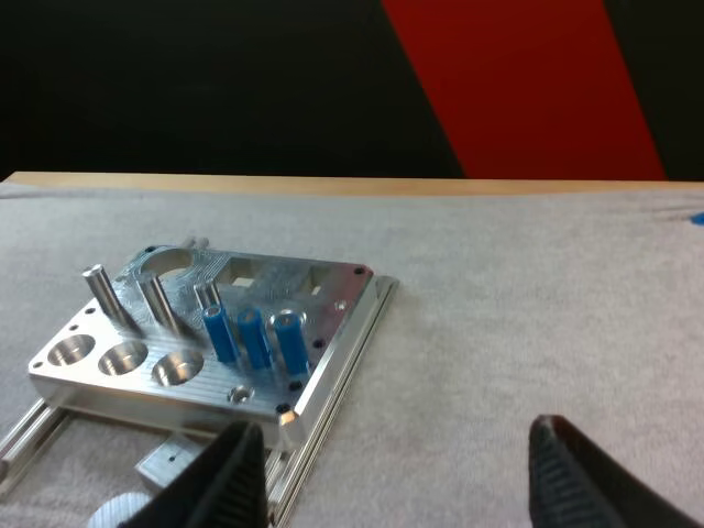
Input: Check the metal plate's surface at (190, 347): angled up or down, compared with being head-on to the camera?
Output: up
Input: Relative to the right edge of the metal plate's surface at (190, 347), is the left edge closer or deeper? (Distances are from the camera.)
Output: deeper
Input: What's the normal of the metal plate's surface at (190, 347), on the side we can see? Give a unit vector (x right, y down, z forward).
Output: [-0.15, -0.80, -0.59]
